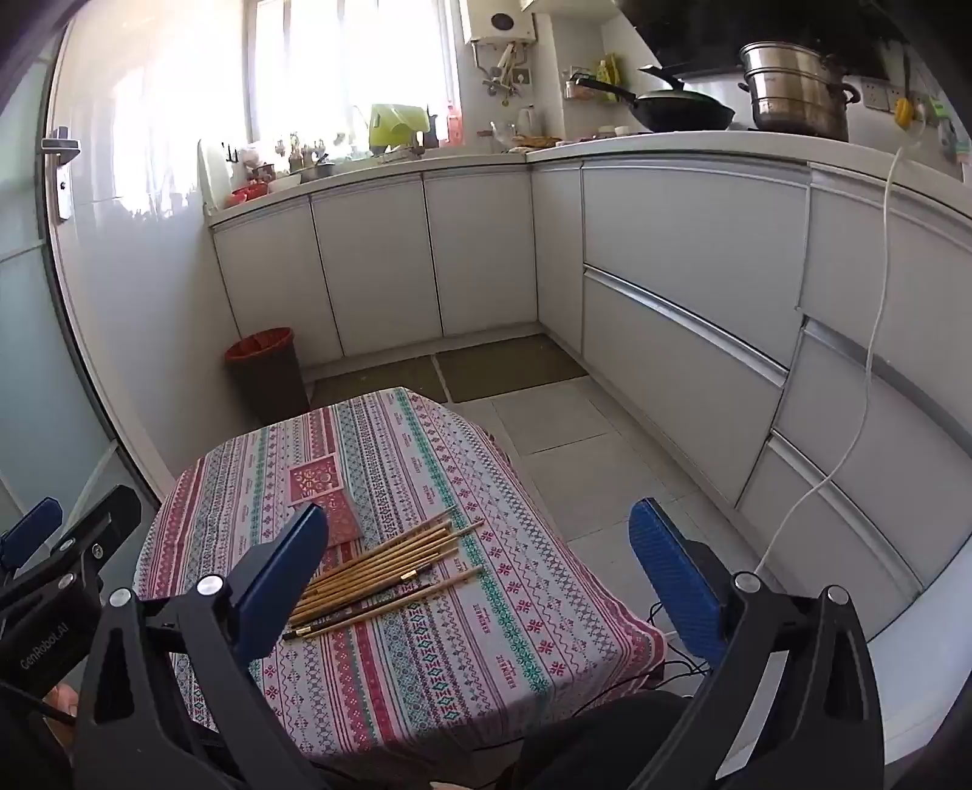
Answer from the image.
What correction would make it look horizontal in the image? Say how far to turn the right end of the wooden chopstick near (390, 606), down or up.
turn it 21 degrees down

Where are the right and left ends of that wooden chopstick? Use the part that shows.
(481, 567) and (297, 638)

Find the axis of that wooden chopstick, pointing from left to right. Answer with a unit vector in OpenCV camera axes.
[0.88, -0.32, 0.35]

